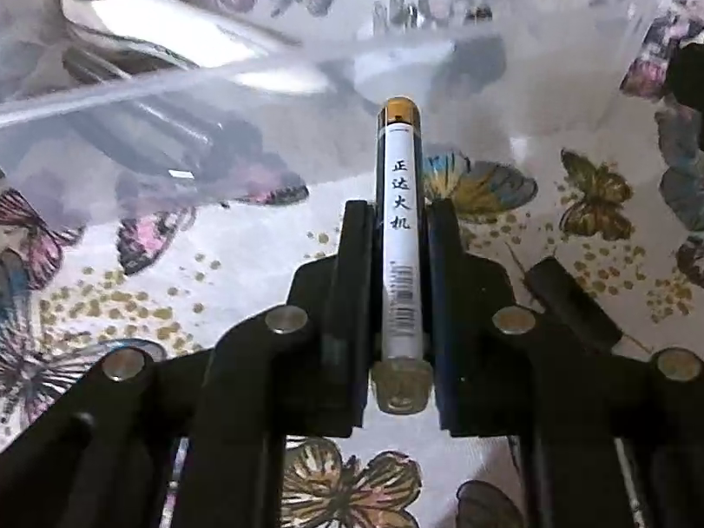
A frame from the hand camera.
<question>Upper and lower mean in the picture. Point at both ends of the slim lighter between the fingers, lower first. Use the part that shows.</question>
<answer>column 402, row 415 and column 399, row 97</answer>
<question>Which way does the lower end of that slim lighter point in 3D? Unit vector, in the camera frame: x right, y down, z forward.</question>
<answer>x=-0.06, y=0.74, z=-0.66</answer>
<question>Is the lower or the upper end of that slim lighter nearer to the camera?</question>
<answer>Lower.</answer>
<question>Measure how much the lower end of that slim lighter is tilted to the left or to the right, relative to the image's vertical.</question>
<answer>Right by 1°.</answer>
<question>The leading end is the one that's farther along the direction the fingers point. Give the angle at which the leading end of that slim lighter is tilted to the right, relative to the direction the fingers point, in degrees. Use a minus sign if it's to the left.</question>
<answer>0</answer>
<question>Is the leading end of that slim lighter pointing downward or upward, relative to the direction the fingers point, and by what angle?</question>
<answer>Up by 13°.</answer>
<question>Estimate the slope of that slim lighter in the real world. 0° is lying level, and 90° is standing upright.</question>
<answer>17°.</answer>
